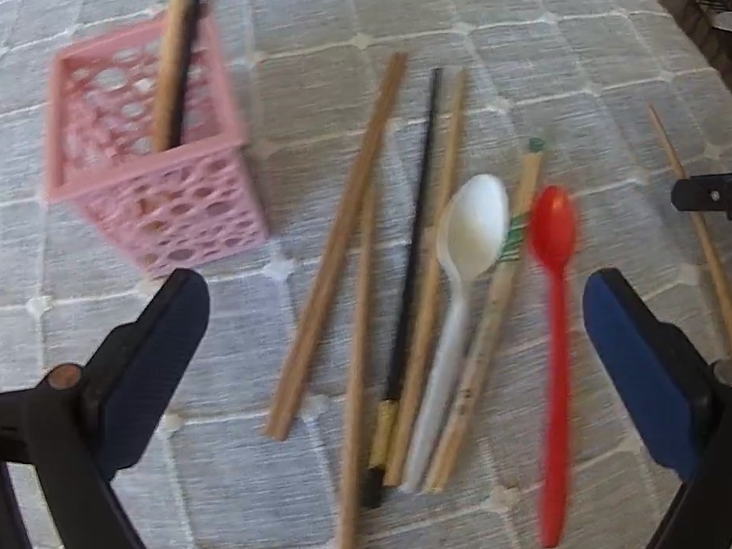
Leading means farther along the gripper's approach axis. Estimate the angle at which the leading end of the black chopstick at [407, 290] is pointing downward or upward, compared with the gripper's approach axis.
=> Up by 40 degrees.
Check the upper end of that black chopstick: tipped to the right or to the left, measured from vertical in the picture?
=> Right.
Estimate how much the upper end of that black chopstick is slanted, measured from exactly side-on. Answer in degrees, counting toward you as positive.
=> -22
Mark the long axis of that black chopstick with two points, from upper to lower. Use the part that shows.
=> [438, 67] and [372, 508]
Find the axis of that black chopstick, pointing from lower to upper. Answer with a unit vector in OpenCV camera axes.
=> (0.17, -0.93, 0.31)
